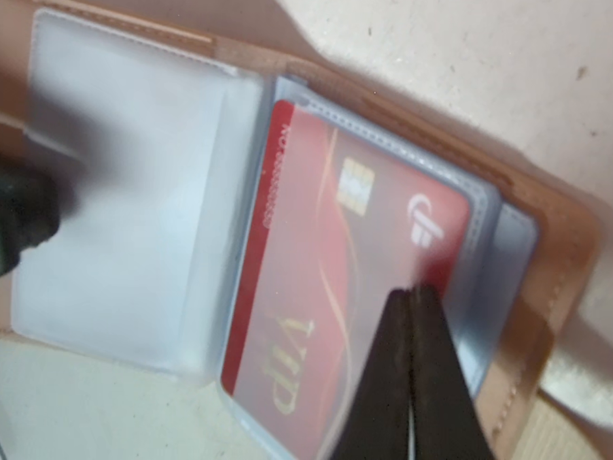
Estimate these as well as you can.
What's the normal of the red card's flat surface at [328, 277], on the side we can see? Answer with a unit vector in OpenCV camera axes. [-0.58, 0.39, -0.71]
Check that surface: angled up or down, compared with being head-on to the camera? Down.
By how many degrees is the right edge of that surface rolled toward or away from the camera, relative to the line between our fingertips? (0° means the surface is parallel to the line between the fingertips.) Toward by 24°.
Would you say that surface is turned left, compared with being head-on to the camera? Yes.
